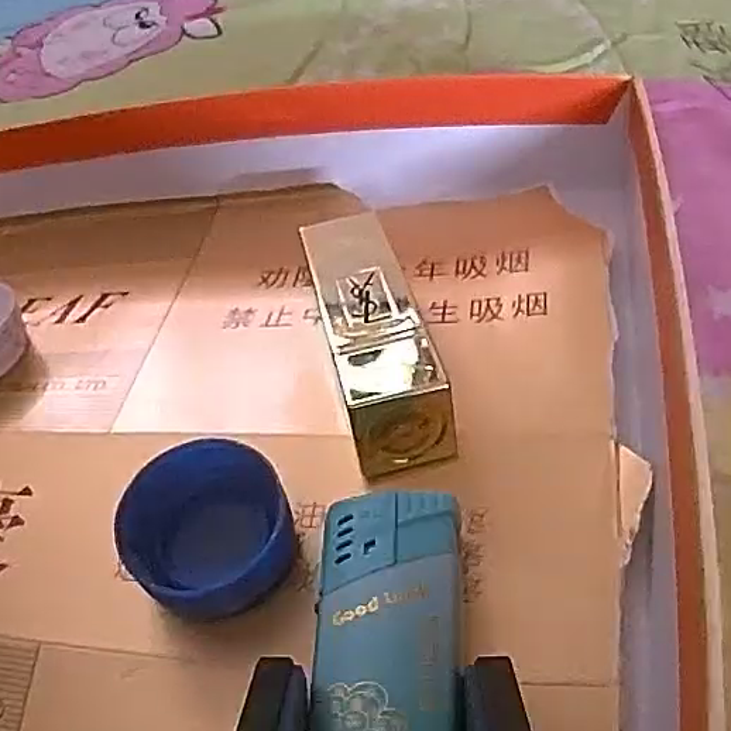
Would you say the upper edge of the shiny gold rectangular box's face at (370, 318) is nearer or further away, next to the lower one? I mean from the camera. Further away
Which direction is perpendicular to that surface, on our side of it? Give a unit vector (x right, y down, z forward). [-0.16, -0.72, -0.68]
